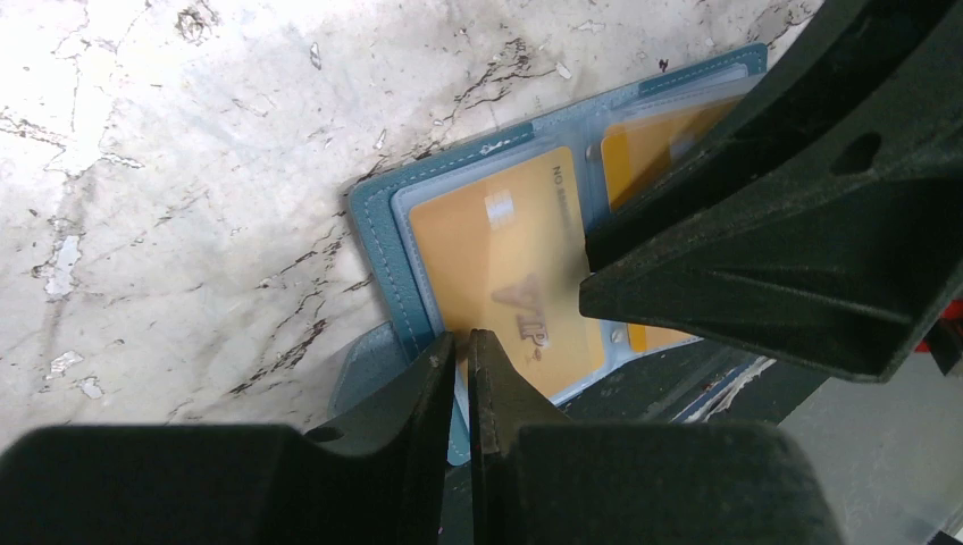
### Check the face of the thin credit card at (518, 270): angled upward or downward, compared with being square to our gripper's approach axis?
Upward.

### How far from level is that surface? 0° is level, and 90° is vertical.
1°.

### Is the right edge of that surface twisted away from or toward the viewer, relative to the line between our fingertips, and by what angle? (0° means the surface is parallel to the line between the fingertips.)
Away from the viewer by 26°.

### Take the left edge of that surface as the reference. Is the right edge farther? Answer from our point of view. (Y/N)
Y

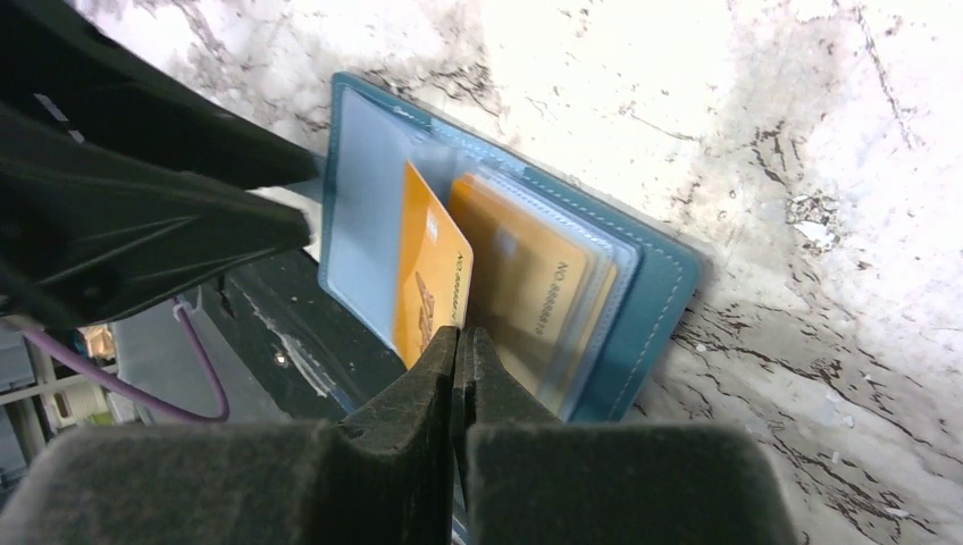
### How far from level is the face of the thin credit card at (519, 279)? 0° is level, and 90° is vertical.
2°.

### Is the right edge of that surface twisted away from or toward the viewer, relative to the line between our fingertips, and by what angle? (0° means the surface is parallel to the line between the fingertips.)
Toward the viewer by 41°.

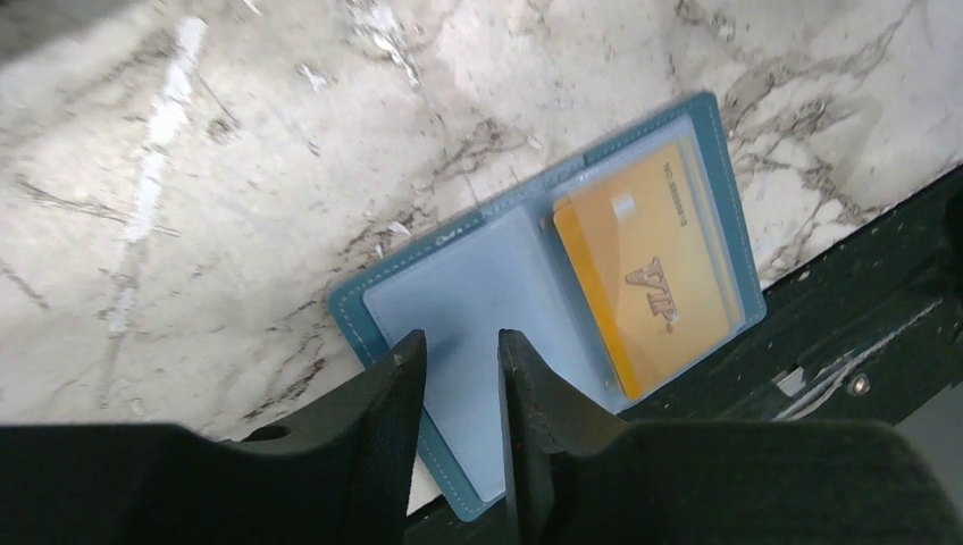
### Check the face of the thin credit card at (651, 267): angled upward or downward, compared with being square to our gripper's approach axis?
Upward.

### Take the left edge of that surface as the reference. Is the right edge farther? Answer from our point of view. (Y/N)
Y

